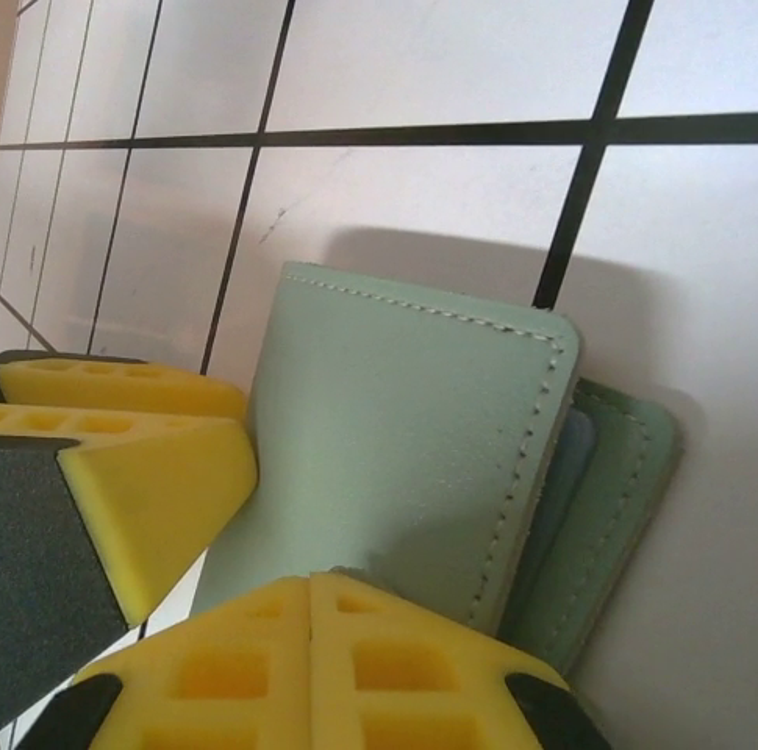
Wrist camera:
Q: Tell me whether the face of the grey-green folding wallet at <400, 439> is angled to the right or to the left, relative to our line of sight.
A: To the left
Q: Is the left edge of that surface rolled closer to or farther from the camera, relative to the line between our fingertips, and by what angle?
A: Farther from the camera by 50°
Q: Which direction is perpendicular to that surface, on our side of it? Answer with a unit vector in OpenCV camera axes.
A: x=-0.69, y=-0.11, z=-0.71
